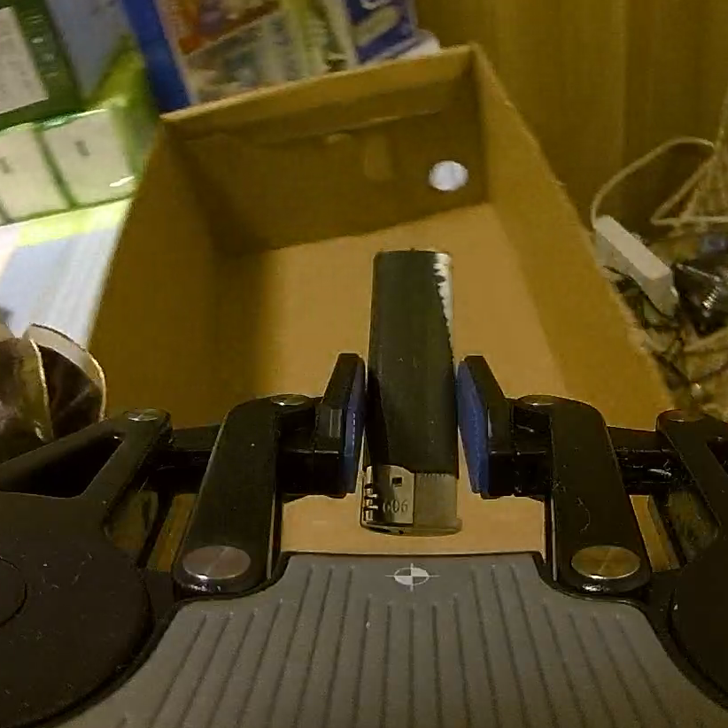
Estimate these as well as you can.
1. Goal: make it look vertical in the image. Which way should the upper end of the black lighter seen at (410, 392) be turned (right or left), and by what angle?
0°
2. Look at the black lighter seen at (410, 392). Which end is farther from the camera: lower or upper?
The upper end
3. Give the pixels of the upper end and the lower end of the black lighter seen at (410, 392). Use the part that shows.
(410, 250) and (410, 534)
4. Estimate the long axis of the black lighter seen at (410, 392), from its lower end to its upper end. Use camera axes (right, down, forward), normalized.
(0.05, -0.81, 0.58)
